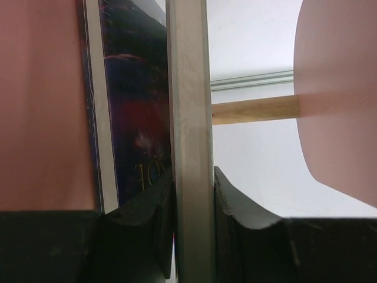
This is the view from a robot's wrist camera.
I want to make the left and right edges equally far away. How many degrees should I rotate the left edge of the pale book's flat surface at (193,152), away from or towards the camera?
Turn it away from the camera by 5 deg.
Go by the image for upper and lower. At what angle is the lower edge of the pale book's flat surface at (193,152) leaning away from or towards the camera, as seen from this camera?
0 deg.
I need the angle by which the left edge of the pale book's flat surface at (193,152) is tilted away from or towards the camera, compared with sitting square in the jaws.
Towards by 5 deg.
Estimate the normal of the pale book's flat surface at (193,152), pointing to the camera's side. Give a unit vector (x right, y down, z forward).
[0.06, -0.05, -1.00]
